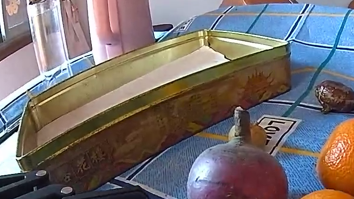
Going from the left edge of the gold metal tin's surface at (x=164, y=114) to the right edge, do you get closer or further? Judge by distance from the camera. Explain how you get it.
Normal (right, down, forward): (0.43, 0.25, -0.87)
Result: further
